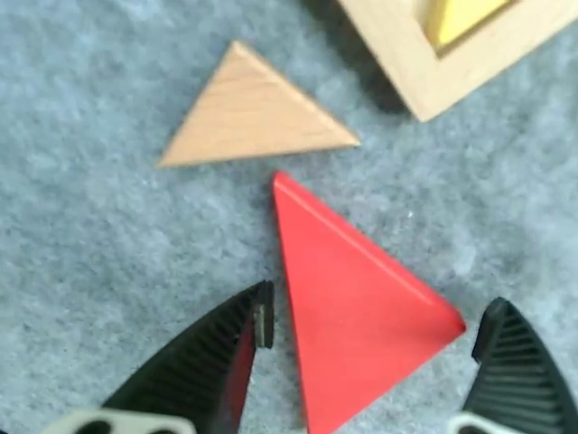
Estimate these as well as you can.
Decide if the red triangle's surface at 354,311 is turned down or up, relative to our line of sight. Down
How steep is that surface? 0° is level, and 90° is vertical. 1 degree
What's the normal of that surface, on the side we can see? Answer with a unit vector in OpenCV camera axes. (-0.07, 0.41, -0.91)
